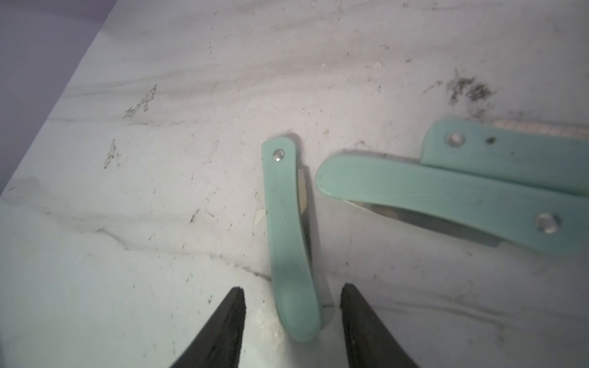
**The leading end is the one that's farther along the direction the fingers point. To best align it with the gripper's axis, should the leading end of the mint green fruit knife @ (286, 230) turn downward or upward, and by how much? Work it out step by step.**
Ends: upper (275, 137); lower (300, 342)
Axis, lower to upper (right, down, forward): x=-0.14, y=-0.95, z=0.29
Fingers: x=-0.01, y=-0.46, z=0.89
Result: turn it 46° down

